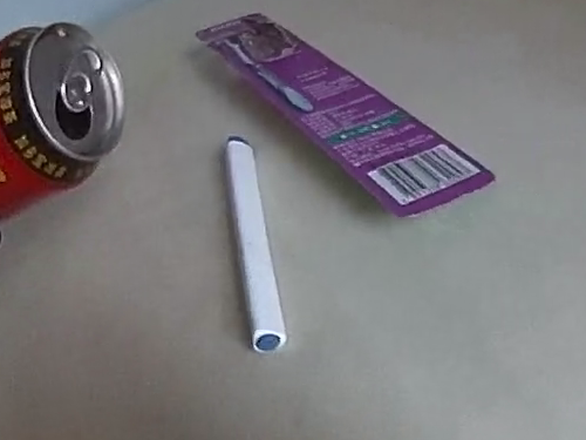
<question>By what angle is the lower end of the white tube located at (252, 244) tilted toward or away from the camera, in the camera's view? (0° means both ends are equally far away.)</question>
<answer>toward the camera by 47 degrees</answer>
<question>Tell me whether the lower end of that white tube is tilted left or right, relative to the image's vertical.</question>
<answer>right</answer>
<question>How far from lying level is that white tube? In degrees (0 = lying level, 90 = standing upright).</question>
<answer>1 degree</answer>
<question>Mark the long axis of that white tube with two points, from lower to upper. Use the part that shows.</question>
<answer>(271, 352) and (237, 136)</answer>
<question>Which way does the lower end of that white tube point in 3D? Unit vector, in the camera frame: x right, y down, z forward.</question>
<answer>(0.15, 0.67, -0.73)</answer>
